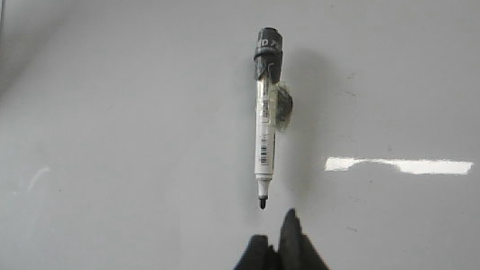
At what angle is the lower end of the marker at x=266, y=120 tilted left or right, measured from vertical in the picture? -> 2° left
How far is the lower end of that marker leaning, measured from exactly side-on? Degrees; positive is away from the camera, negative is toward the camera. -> 0
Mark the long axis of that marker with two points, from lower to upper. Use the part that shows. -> x=263, y=209 and x=269, y=28
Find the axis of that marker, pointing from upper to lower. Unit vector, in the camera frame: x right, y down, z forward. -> [-0.03, 1.00, 0.03]
